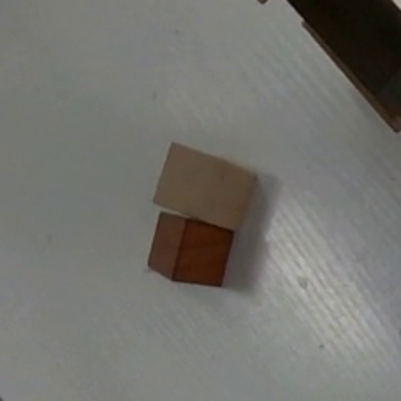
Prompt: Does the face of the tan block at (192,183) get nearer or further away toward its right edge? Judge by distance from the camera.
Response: Nearer

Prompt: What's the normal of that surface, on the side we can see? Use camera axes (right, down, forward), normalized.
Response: (-0.47, -0.20, -0.86)

